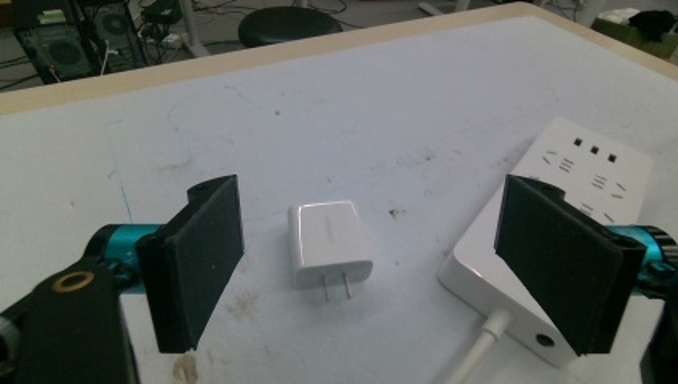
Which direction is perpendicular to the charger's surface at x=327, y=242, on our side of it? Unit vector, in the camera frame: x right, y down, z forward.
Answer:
[0.01, -0.68, -0.73]
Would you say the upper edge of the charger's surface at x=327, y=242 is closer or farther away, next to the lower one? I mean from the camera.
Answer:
farther away
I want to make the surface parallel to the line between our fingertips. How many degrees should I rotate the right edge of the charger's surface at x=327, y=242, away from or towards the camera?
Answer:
turn it towards the camera by 1 degree
